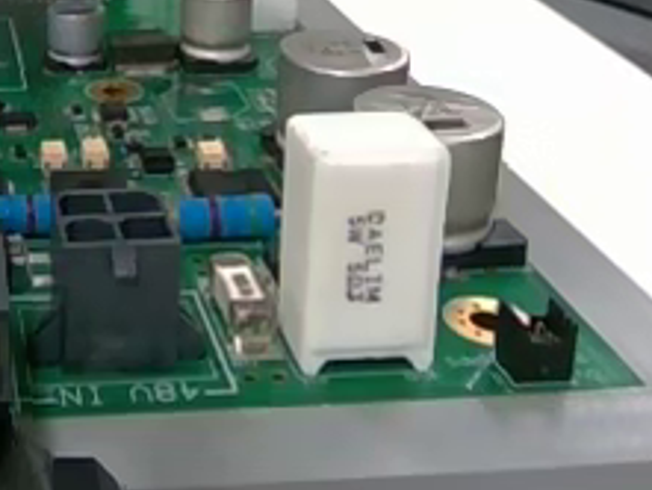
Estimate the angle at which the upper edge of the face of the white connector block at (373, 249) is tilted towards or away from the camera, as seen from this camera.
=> towards by 20 degrees
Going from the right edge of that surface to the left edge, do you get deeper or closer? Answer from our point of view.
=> closer
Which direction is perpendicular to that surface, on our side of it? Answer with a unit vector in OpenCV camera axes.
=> [0.26, 0.33, -0.91]
